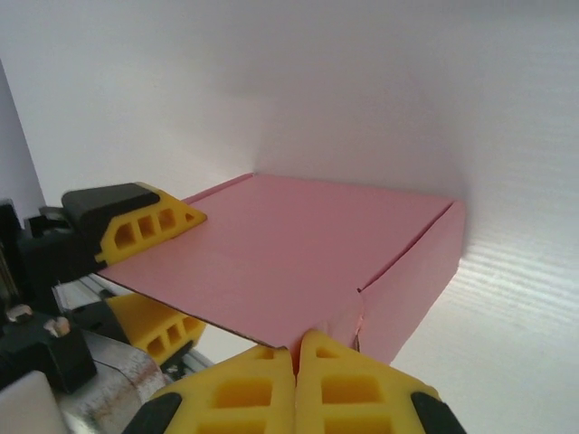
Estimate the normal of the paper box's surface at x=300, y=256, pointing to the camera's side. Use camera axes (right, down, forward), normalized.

x=-0.09, y=-0.93, z=-0.36

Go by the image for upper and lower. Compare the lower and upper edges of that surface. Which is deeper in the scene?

upper

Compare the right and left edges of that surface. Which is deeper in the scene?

left

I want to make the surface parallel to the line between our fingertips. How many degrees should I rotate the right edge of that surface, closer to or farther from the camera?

turn it farther from the camera by 5°

